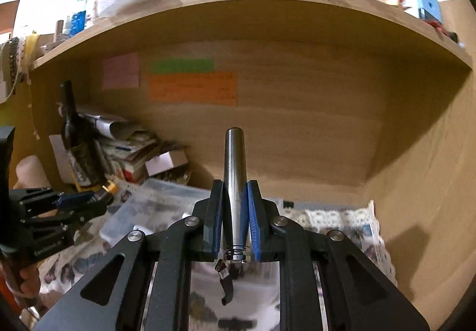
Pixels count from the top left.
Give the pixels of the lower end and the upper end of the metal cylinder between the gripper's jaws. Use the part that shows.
(237, 263) and (234, 127)
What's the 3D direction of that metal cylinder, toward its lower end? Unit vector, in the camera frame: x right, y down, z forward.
[0.03, 0.81, -0.59]
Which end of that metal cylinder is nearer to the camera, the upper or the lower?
The lower end
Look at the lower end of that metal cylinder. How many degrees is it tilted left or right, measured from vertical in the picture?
1° right
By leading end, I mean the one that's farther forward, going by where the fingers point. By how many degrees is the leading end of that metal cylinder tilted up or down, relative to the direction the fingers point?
32° up
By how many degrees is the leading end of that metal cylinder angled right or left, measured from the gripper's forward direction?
1° left
